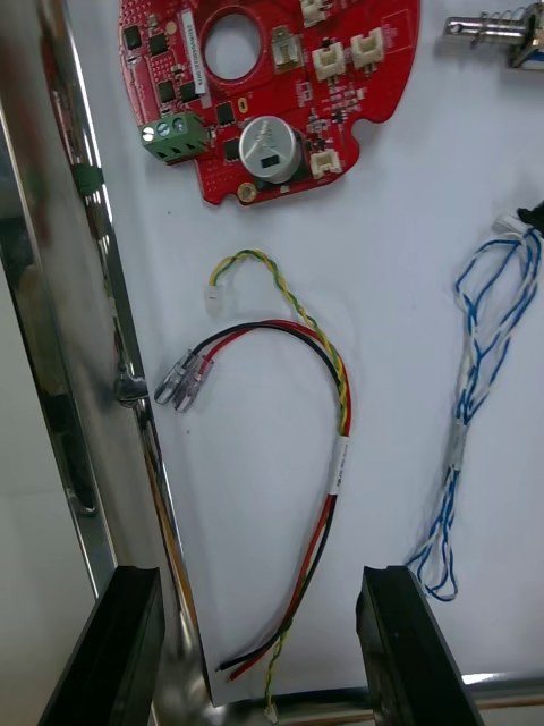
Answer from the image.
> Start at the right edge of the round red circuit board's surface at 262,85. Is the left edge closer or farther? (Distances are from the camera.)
Farther
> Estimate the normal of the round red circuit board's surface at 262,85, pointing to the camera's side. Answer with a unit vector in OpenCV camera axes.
(-0.20, 0.27, -0.94)
